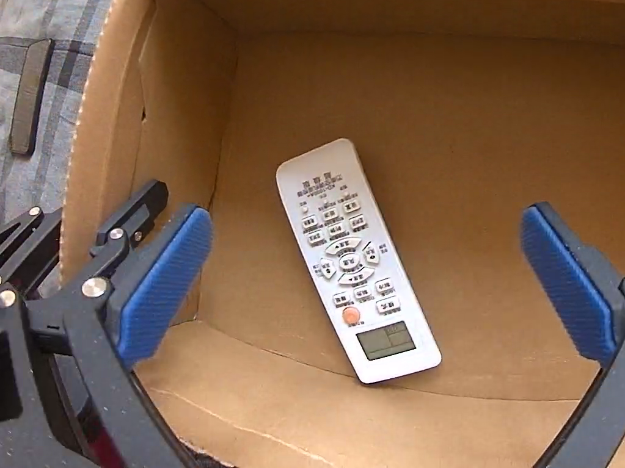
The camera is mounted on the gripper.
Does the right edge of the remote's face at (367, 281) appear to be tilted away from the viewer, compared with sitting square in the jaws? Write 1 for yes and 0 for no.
0
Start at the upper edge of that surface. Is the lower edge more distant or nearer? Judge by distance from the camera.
More distant.
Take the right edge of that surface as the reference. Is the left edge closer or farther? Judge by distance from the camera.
Farther.
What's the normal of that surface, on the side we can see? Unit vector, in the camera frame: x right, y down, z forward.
(-0.37, 0.17, -0.91)
